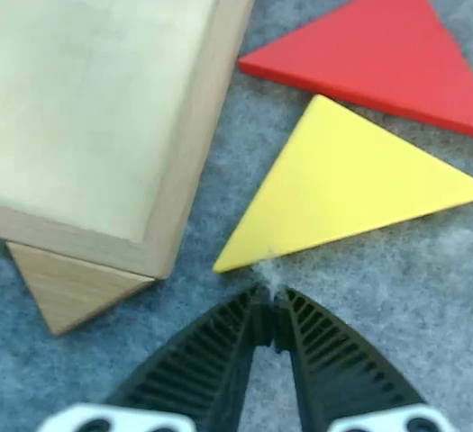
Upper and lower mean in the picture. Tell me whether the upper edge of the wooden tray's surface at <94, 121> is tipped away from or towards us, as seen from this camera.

away

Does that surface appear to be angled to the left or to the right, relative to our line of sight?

left

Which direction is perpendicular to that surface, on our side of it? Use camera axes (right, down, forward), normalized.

x=-0.12, y=-0.14, z=-0.98

